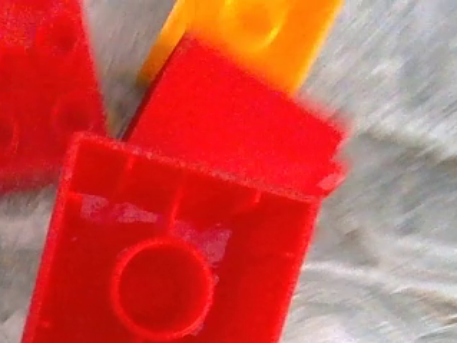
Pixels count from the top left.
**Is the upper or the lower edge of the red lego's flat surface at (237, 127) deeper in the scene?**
upper

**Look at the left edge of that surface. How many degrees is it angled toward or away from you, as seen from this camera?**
26 degrees toward

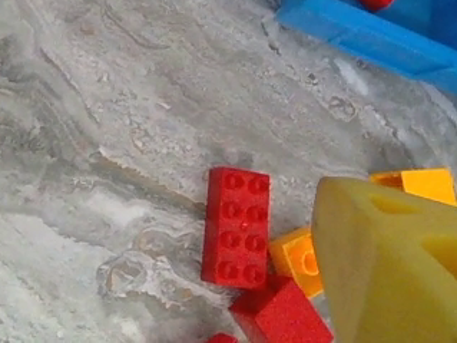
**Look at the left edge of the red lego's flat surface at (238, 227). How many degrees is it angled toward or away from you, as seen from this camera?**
24 degrees toward

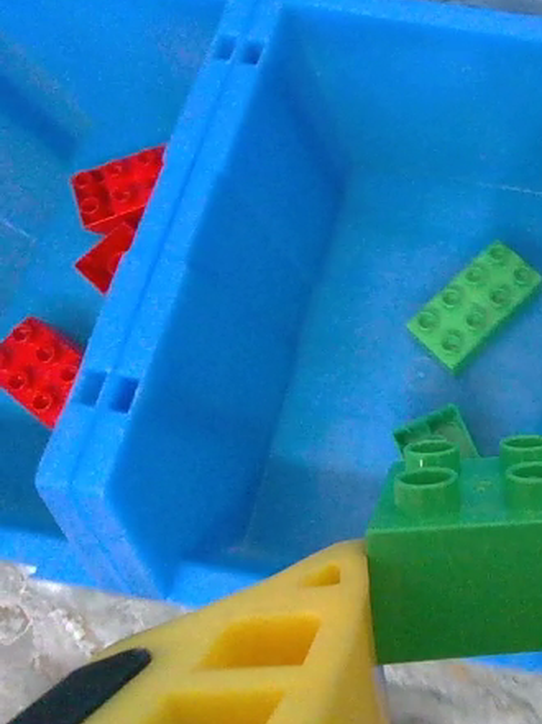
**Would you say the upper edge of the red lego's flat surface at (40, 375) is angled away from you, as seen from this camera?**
yes

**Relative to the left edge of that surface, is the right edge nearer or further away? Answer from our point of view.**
nearer

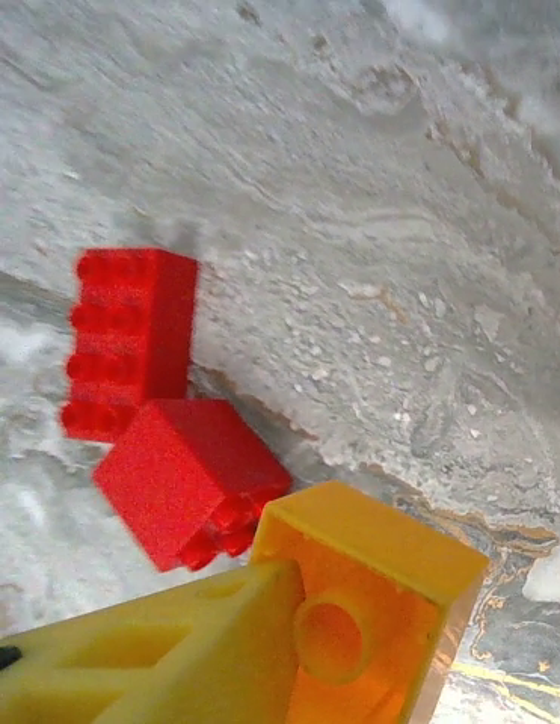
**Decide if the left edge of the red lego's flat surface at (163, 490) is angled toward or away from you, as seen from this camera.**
away

